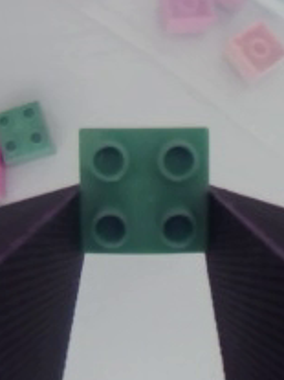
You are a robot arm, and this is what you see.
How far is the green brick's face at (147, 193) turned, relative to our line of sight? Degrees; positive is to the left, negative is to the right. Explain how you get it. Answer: Normal (right, down, forward): x=-0.01, y=0.17, z=-0.98
Result: 0
